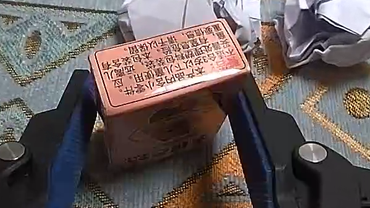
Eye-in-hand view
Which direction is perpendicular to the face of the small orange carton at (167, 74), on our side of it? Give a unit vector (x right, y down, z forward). (0.16, -0.34, -0.93)
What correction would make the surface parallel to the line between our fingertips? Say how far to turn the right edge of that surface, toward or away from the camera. Turn it 5 degrees toward the camera.
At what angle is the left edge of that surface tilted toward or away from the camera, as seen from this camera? 8 degrees toward.
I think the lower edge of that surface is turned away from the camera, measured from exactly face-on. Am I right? No.
